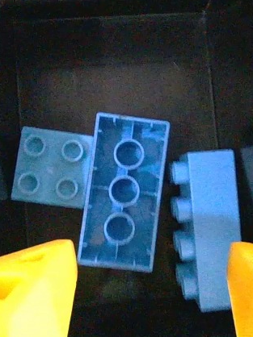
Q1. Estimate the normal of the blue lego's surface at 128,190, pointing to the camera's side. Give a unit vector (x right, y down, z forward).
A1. x=-0.02, y=-0.07, z=-1.00

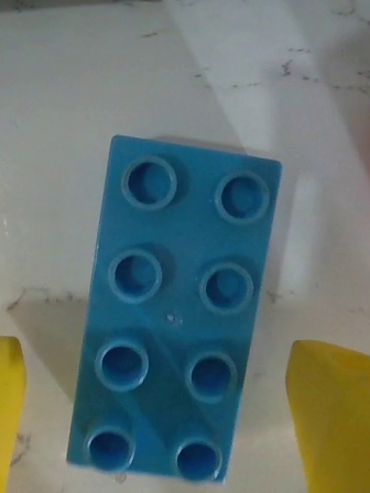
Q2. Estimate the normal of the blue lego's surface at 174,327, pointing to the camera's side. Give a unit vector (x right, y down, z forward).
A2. x=0.11, y=0.15, z=-0.98

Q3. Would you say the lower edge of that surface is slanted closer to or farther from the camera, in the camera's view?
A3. Farther from the camera

